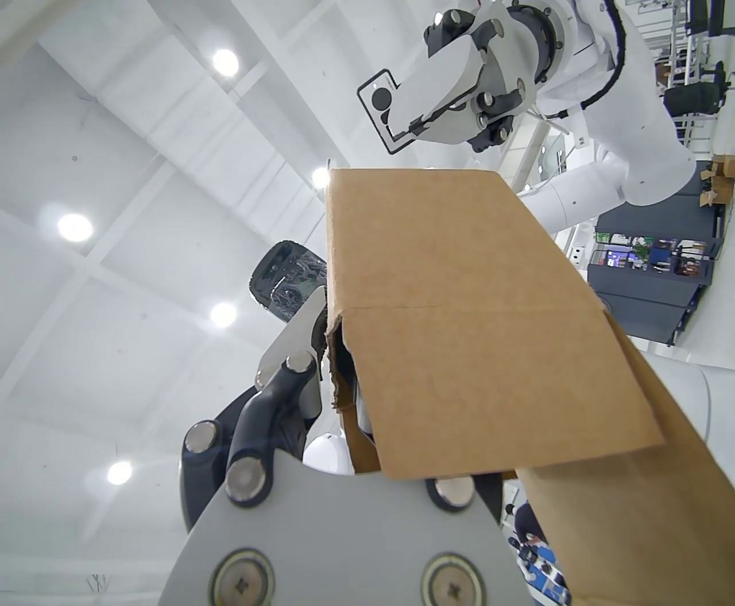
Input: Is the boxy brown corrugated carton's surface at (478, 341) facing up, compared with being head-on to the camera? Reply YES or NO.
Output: YES
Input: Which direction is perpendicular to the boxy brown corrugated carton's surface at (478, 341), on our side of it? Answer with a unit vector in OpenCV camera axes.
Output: [0.04, -0.55, -0.83]
